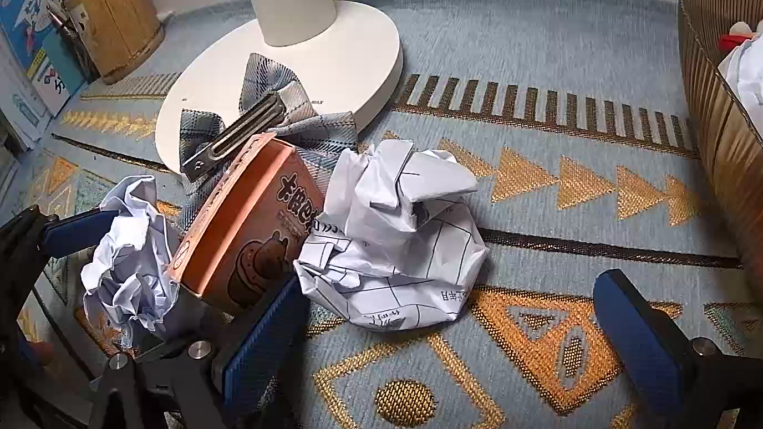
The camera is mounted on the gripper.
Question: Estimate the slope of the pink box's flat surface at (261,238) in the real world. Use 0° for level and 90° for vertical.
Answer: 79 deg.

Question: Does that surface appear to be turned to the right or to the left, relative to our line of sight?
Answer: To the right.

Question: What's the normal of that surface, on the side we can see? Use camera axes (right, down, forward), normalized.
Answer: [0.82, 0.24, -0.52]

